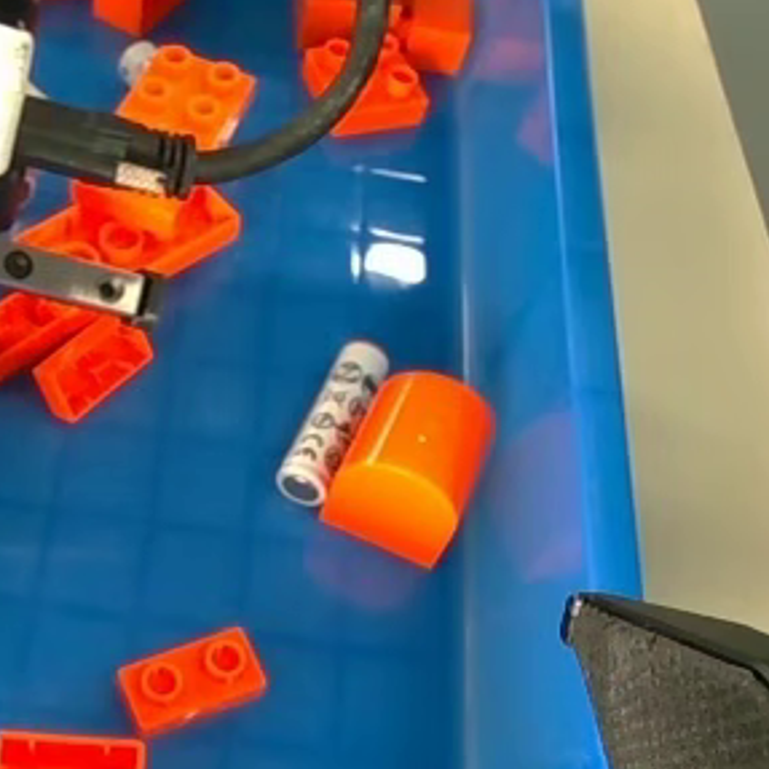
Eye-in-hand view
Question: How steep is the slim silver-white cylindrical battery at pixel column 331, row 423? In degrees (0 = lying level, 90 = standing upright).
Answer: 0 deg

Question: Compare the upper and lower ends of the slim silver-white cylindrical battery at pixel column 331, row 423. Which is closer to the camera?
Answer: lower

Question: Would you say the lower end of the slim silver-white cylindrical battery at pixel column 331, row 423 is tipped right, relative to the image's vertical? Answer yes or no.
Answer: no

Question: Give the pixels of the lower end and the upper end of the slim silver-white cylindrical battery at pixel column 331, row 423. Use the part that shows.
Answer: column 290, row 499 and column 373, row 345

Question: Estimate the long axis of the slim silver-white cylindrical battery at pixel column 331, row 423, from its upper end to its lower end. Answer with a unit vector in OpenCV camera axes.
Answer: [-0.35, 0.70, -0.62]

